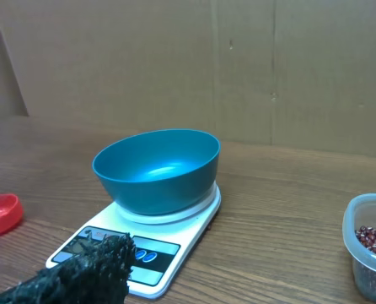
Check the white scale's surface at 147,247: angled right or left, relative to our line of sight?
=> left
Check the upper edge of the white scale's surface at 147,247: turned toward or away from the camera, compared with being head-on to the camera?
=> away
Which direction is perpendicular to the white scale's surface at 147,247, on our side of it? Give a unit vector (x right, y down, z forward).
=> [-0.16, -0.86, -0.49]
